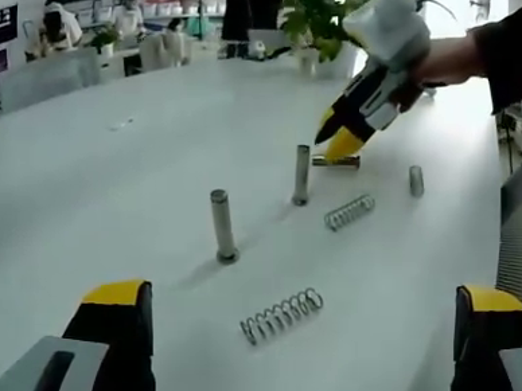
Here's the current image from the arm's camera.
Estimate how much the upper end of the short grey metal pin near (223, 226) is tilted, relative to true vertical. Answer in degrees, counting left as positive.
-1
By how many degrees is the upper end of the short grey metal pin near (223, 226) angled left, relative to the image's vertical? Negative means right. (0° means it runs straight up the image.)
8
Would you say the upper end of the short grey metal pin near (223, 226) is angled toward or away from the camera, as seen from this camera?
Toward the camera.
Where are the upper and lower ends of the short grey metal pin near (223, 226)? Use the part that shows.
(218, 189) and (228, 263)
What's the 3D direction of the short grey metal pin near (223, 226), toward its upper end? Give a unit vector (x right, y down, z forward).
(-0.01, -0.82, -0.57)
